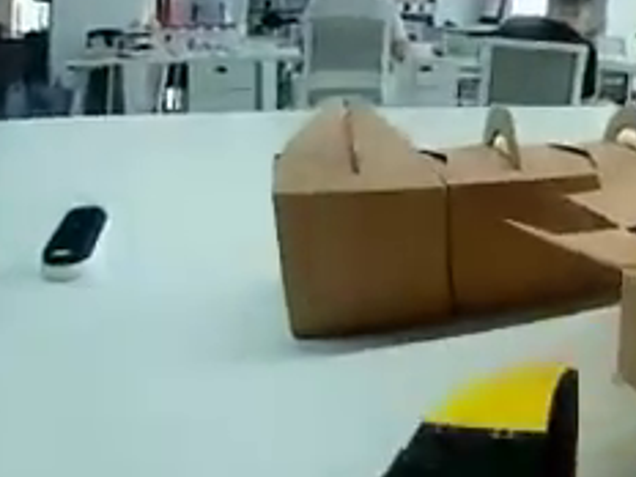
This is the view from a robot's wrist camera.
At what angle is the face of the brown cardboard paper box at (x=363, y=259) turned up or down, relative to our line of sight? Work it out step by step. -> Normal (right, down, forward): (0.08, 0.36, -0.93)
Result: down by 23 degrees
